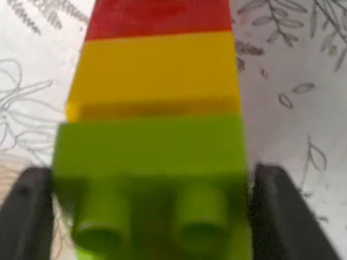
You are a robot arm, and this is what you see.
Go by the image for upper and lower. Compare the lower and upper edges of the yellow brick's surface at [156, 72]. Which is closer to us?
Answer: lower
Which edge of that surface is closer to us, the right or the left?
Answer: right
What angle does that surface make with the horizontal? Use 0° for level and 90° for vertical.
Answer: 87 degrees
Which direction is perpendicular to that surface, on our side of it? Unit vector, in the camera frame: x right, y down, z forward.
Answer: [-0.08, -0.74, -0.67]
